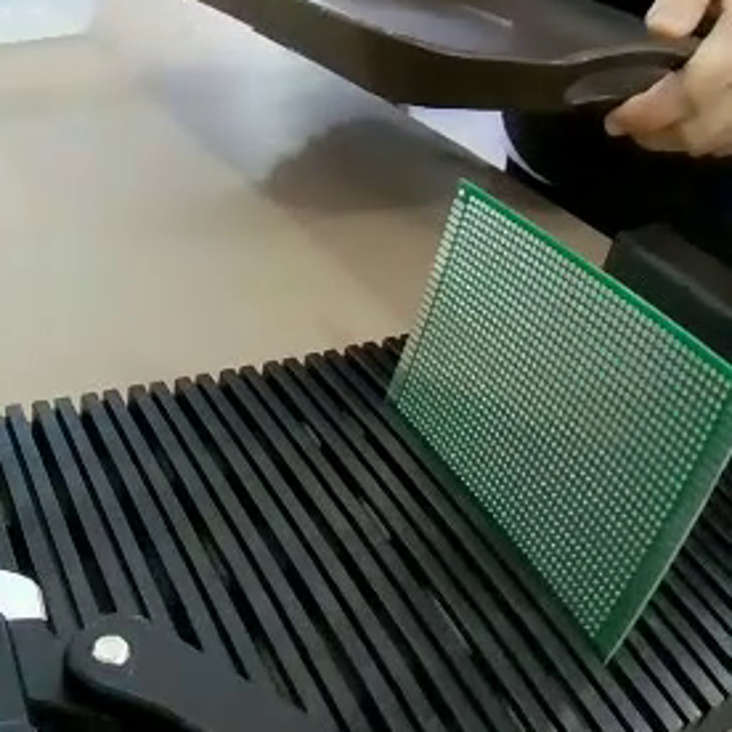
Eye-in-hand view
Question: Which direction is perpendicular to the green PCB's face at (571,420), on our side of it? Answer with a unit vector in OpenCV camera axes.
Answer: [-0.80, -0.03, -0.61]

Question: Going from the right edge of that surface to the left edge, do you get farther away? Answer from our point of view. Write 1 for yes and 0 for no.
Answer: 1

